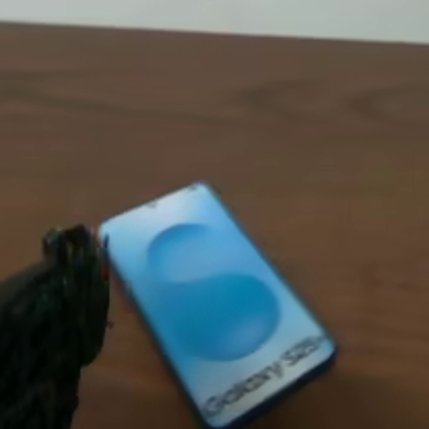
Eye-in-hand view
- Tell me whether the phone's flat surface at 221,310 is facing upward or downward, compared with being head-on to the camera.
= Upward.
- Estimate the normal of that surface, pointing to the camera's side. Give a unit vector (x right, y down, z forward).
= x=-0.06, y=-0.70, z=-0.71
